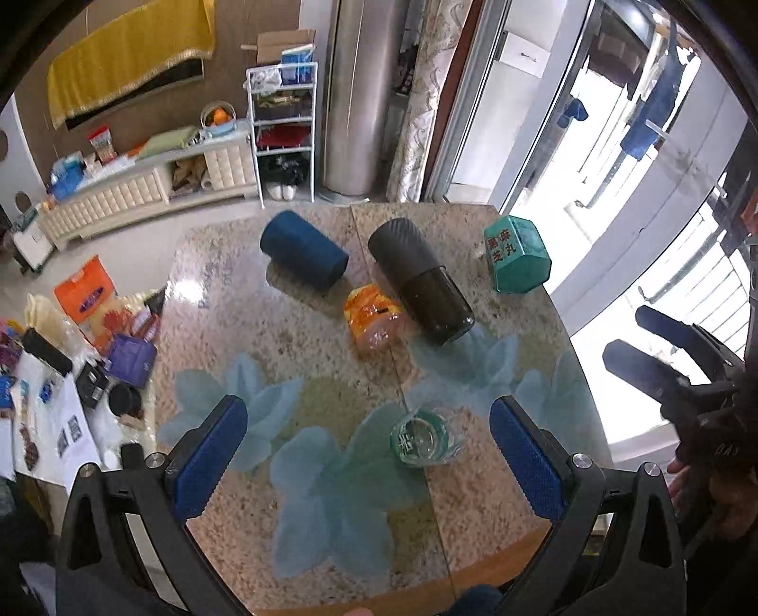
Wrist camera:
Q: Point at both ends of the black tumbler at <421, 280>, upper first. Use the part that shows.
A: <385, 222> and <454, 339>
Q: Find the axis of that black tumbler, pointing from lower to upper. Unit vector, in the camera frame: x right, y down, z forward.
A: (-0.45, -0.85, 0.29)
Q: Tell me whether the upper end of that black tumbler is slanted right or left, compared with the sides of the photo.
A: left
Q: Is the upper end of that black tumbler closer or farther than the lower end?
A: farther
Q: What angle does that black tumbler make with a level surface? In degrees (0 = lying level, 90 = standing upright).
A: 8°
